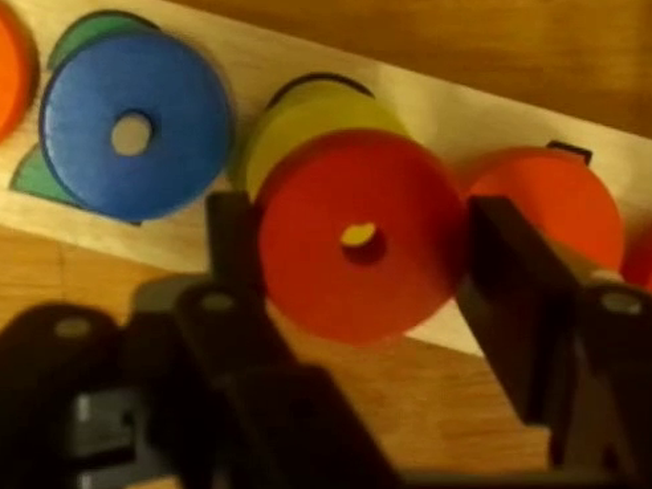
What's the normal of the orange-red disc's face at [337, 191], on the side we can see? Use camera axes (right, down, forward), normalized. (0.22, 0.22, -0.95)
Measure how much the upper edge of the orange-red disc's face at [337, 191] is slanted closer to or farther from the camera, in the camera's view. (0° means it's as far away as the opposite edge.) 10 deg closer to the camera
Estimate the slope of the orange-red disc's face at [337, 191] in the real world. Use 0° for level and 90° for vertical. 4 deg
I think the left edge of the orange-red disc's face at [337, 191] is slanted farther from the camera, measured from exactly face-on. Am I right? No
